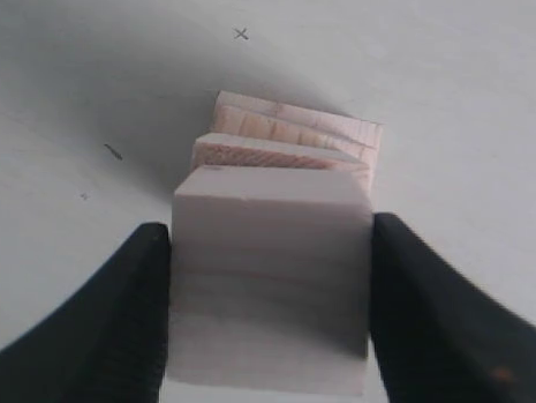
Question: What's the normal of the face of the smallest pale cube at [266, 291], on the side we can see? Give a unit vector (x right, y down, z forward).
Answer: [-0.03, 0.19, -0.98]

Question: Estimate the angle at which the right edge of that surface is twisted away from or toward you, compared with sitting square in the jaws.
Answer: toward by 4°

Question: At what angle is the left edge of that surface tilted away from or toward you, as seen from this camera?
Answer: away by 2°

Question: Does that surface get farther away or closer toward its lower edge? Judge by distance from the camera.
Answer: farther away

